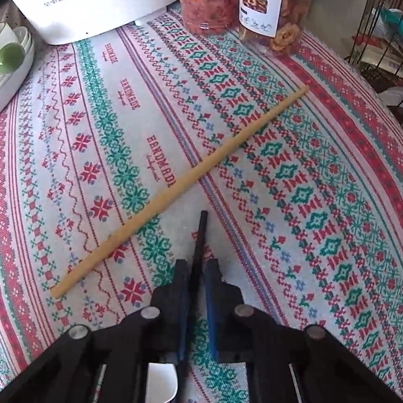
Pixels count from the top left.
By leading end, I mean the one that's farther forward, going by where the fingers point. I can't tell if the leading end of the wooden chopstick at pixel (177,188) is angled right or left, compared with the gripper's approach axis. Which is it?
Right.
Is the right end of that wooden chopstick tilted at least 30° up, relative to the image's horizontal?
Yes.
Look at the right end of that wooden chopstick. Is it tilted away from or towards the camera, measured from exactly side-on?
Away.
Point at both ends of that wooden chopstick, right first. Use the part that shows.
(308,87) and (52,296)
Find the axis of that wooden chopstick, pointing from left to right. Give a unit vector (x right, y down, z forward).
[0.76, -0.64, 0.14]
